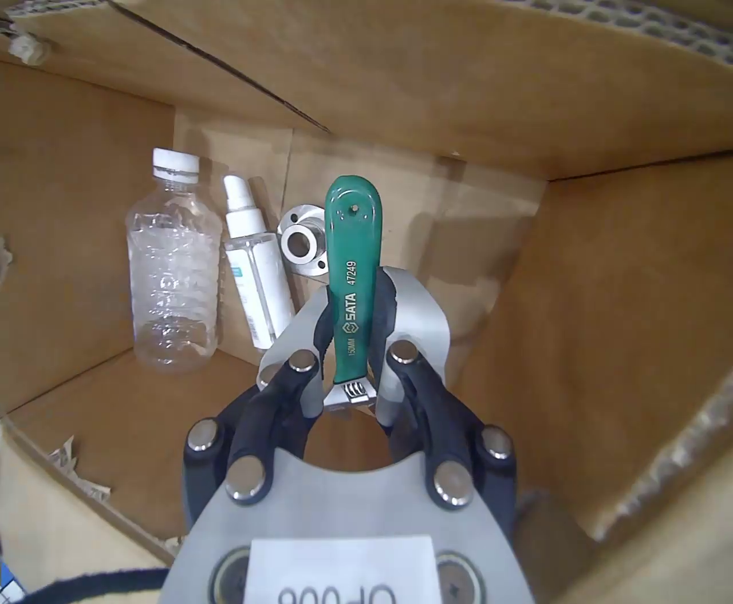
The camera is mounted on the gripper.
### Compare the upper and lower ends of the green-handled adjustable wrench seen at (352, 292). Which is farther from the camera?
Lower

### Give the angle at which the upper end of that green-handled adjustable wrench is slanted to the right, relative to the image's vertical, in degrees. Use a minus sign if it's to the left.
0

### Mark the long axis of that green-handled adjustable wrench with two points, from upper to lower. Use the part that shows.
(352, 175) and (351, 409)

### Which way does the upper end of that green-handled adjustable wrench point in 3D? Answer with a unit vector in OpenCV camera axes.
(0.03, -0.81, -0.59)

